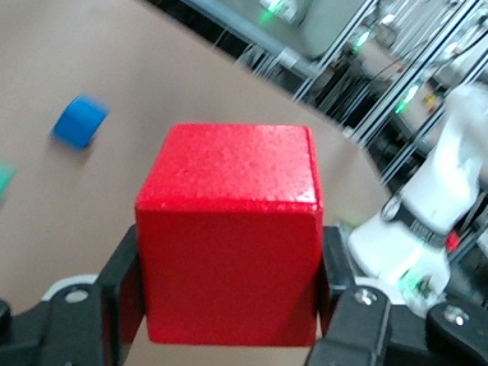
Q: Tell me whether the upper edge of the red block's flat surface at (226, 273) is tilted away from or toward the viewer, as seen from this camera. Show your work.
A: Normal (right, down, forward): [-0.06, 0.49, -0.87]
Result: Toward the viewer.
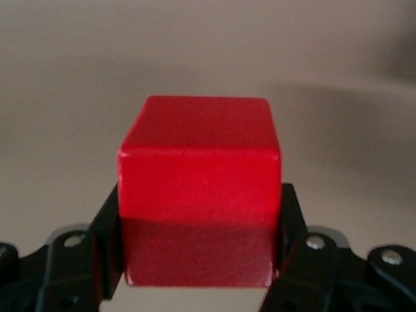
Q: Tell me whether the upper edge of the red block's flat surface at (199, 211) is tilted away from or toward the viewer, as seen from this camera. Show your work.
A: Normal (right, down, forward): [-0.05, 0.38, -0.92]
Result: Toward the viewer.
